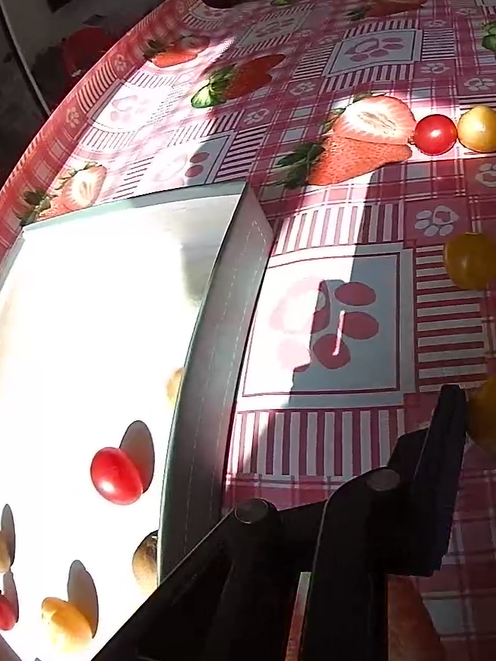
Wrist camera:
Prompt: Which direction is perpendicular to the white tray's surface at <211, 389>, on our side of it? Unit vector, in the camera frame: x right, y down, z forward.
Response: (0.87, 0.00, -0.49)

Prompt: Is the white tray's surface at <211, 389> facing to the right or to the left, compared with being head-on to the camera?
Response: to the right

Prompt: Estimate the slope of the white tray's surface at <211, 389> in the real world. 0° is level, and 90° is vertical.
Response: 88 degrees

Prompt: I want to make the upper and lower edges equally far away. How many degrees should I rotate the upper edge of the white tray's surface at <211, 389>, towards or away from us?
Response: turn it away from us by 4 degrees

